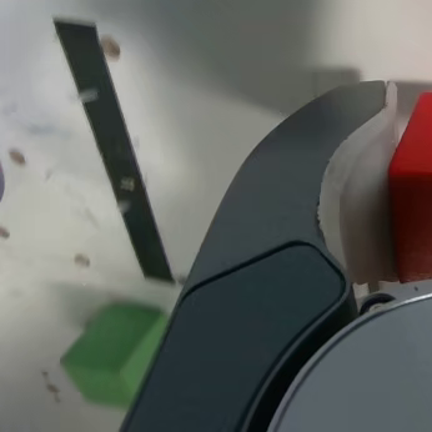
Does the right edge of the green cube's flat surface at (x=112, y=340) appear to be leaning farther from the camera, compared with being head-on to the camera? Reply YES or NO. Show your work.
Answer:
Normal (right, down, forward): (-0.28, -0.77, -0.57)
Result: NO
